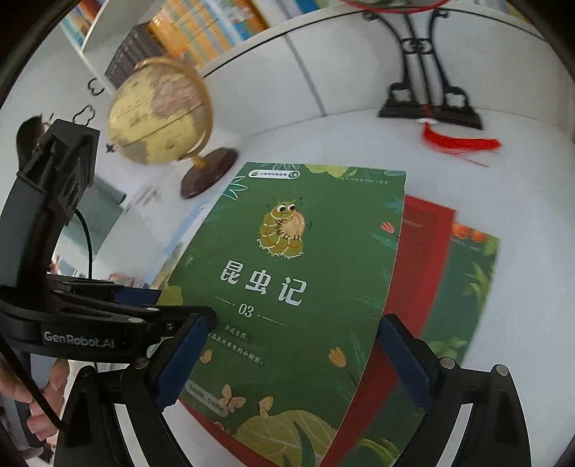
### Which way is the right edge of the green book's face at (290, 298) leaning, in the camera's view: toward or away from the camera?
Toward the camera.

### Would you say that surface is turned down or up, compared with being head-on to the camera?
Up.

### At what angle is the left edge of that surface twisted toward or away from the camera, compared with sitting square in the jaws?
17 degrees away from the camera.

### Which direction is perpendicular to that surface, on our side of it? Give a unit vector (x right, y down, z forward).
[-0.30, -0.56, -0.77]

